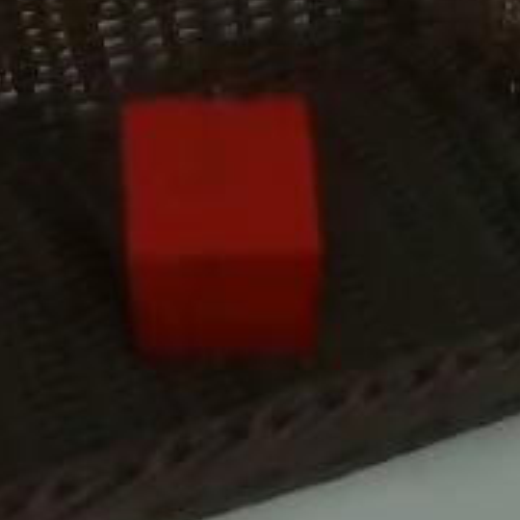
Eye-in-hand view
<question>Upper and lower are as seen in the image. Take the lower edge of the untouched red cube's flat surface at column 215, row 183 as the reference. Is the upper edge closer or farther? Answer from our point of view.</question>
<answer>Farther</answer>
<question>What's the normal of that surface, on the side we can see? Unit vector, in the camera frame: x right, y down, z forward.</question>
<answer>x=0.00, y=-0.59, z=-0.81</answer>
